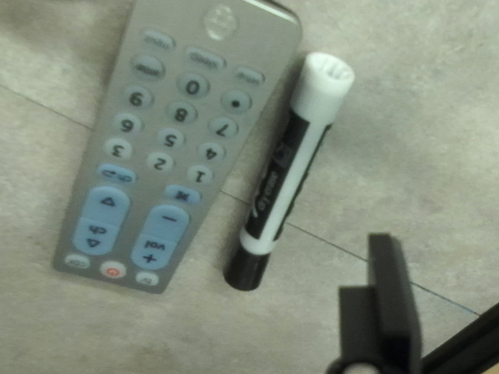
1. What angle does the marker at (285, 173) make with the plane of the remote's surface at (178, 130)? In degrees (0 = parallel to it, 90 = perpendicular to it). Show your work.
Ends: lower (236, 288); upper (334, 56)
Axis, upper to lower (right, down, forward): [-0.27, 0.71, 0.66]
Other normal: [-0.06, 0.69, -0.72]
Result: 2°
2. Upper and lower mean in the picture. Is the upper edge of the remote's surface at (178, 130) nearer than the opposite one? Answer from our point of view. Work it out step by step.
Normal (right, down, forward): [-0.06, 0.69, -0.72]
Result: yes
